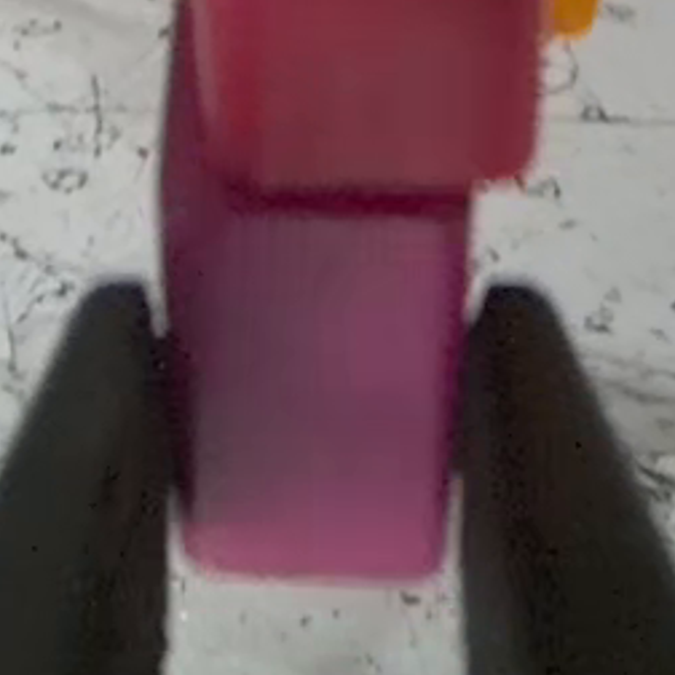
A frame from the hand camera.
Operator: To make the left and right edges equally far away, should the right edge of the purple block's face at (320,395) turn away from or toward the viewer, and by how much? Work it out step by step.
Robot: Normal (right, down, forward): [0.01, 0.76, -0.65]
Result: 0 degrees.
